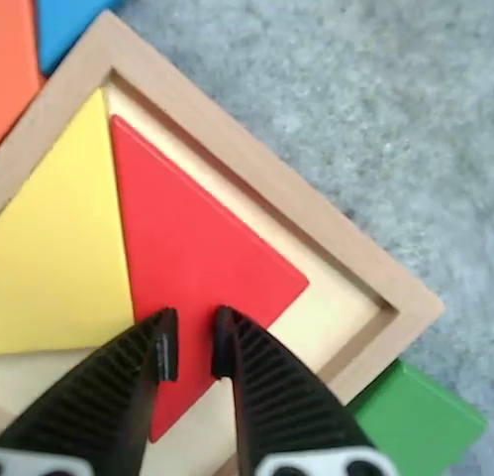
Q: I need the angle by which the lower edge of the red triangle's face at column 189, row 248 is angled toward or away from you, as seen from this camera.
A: 18° away from me
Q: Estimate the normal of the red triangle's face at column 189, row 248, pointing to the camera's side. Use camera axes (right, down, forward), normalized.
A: (0.11, 0.28, -0.95)
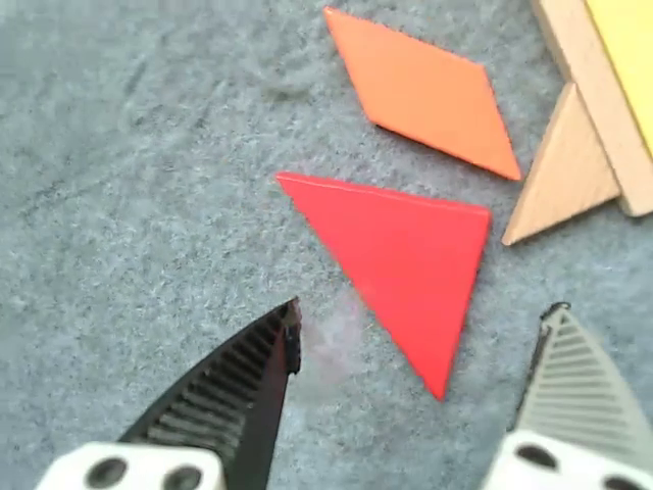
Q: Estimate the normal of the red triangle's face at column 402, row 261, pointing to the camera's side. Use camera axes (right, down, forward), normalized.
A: (-0.20, 0.25, -0.95)
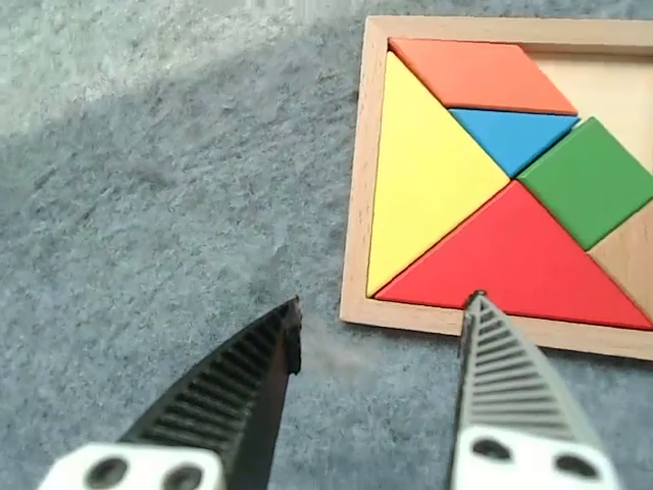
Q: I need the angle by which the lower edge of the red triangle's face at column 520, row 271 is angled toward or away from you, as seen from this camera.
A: 1° toward me
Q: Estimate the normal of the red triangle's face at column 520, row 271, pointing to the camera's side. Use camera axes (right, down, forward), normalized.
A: (-0.12, -0.07, -0.99)
